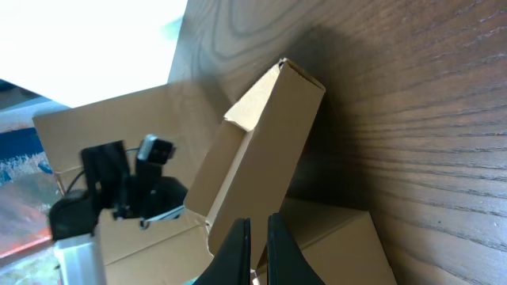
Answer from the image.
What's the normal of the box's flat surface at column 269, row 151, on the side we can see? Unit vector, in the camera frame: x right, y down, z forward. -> [0.36, -0.07, -0.93]
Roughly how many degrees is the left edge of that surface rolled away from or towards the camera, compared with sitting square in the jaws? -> towards the camera by 21 deg
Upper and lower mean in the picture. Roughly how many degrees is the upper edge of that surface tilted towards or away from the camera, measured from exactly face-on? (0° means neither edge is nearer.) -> away from the camera by 2 deg
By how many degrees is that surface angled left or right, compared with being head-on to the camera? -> right by 24 deg
